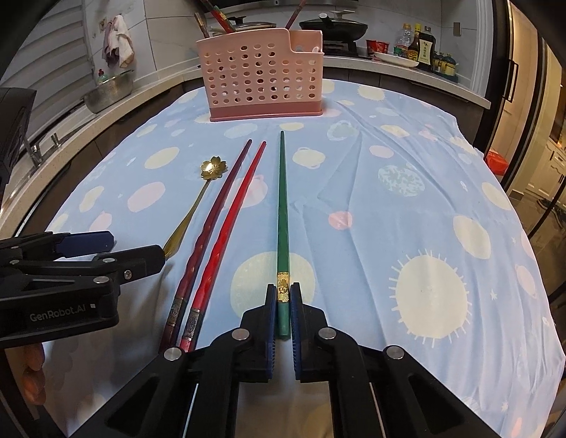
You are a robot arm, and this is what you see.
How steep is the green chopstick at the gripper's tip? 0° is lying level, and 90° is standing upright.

2 degrees

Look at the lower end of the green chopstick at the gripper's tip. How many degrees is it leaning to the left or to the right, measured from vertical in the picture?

0 degrees

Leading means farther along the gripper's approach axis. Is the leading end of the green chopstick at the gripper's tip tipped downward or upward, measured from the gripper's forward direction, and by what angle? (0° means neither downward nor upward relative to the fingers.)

36 degrees up

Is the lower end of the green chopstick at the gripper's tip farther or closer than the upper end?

Closer

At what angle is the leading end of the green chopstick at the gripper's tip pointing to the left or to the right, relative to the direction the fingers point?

1 degree left

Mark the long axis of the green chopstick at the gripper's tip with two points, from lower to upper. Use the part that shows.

(283, 338) and (282, 130)

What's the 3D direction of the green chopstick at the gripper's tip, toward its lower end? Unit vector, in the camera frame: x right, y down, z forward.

[0.00, 0.71, -0.70]

